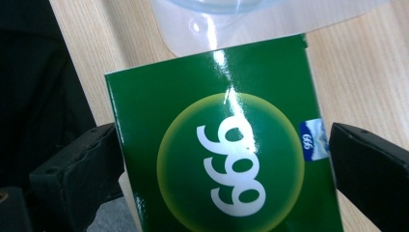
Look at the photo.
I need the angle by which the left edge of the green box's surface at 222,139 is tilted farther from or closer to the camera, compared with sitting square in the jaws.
3 deg farther
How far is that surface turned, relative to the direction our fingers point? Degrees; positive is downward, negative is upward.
-17
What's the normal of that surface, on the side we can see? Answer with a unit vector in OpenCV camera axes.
(-0.04, 0.01, -1.00)
